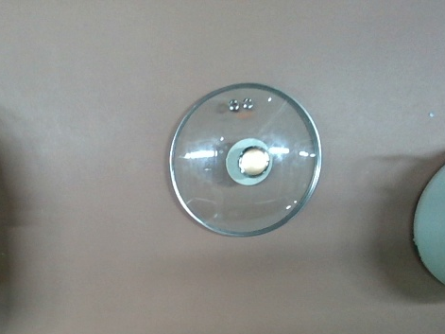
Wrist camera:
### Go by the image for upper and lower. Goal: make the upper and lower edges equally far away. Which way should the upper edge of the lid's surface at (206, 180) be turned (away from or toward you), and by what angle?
turn it 3° away from me

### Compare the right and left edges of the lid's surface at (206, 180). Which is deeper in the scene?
right

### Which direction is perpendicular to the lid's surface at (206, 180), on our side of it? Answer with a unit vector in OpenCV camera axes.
[0.19, 0.01, -0.98]

